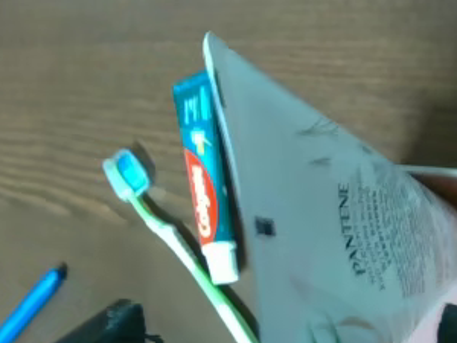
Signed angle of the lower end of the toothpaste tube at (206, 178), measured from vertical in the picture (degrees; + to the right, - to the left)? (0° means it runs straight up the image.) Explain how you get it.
Ends: lower (225, 283); upper (188, 74)
Result: 10
